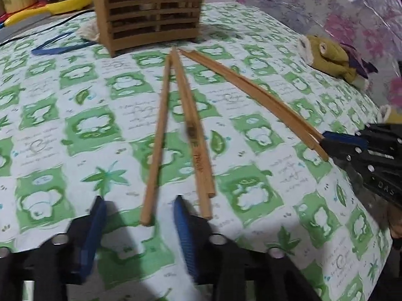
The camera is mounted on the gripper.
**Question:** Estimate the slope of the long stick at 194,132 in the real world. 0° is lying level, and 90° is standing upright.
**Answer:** 1°

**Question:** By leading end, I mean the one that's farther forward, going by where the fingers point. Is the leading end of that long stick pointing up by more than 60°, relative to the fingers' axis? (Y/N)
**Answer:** N

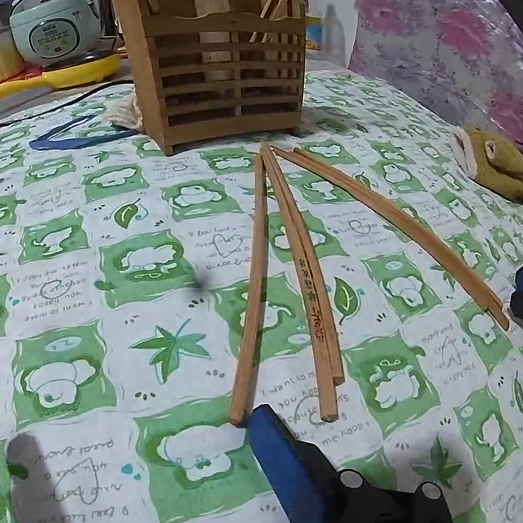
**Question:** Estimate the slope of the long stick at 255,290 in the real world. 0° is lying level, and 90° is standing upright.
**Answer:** 0°

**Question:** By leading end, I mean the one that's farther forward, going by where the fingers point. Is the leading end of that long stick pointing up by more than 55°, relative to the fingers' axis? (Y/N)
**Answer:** N

